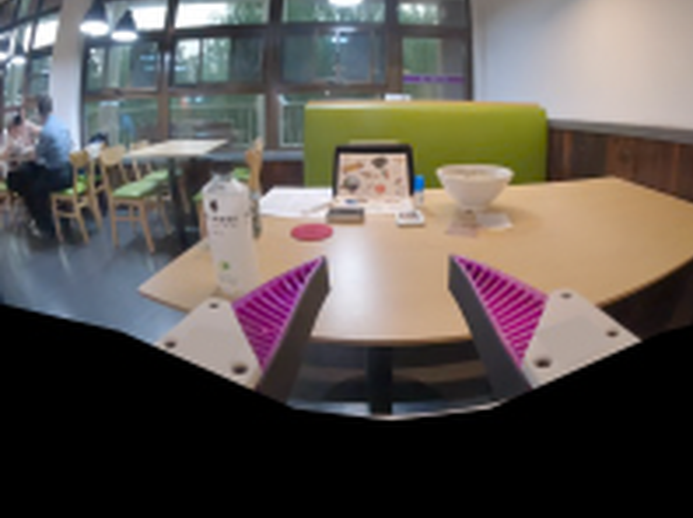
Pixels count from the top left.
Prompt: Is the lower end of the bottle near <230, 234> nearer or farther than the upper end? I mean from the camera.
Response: Farther

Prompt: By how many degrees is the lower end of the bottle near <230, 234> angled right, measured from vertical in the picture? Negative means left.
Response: 7

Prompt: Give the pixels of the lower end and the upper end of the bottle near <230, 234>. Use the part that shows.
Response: <240, 295> and <225, 173>

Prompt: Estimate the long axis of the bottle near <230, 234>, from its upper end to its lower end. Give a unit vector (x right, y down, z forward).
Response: x=0.01, y=0.91, z=0.42

